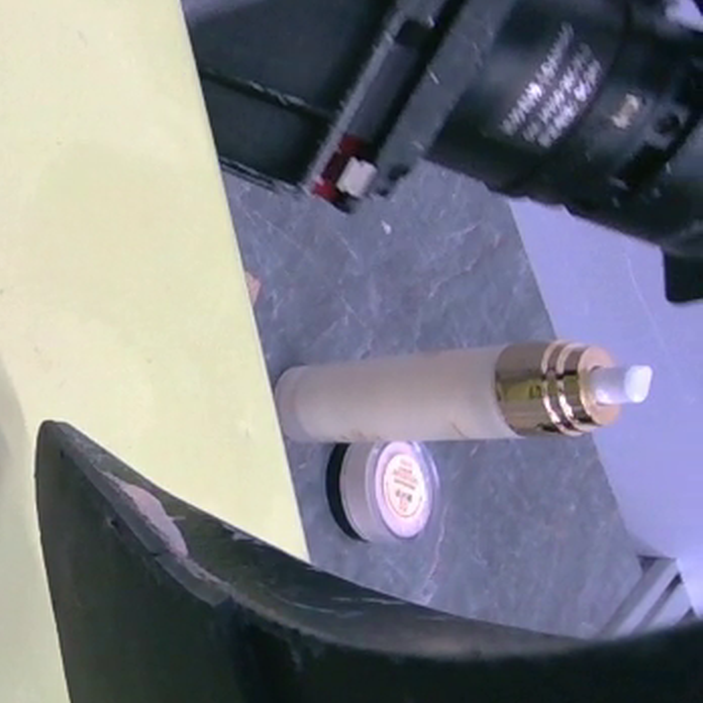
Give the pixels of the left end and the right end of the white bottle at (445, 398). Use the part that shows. (276, 408) and (652, 385)
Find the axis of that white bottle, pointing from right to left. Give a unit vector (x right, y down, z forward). (-0.85, 0.12, 0.52)
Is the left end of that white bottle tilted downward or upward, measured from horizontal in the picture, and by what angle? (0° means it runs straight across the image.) 4° down
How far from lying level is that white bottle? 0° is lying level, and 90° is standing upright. 88°
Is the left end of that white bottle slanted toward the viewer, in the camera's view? no
